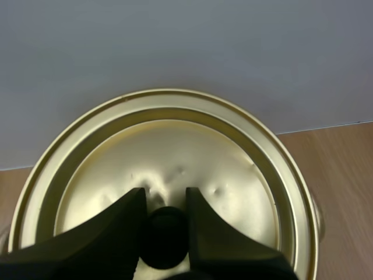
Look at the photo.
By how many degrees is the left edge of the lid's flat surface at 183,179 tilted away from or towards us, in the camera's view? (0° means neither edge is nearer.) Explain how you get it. Normal (right, down, forward): [-0.01, -0.19, -0.98]
Result: away by 1 degree
